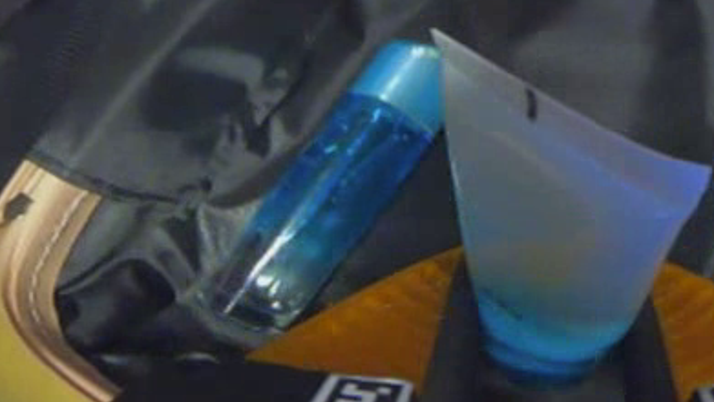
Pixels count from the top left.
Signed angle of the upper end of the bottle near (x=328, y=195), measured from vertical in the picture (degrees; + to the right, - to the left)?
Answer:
37
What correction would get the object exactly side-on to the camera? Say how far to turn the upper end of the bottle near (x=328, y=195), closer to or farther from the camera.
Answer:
turn it 3 degrees closer to the camera
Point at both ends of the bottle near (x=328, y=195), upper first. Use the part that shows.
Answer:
(x=440, y=52) and (x=225, y=338)
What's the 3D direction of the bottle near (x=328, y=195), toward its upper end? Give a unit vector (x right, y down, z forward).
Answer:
x=0.55, y=-0.83, z=0.06
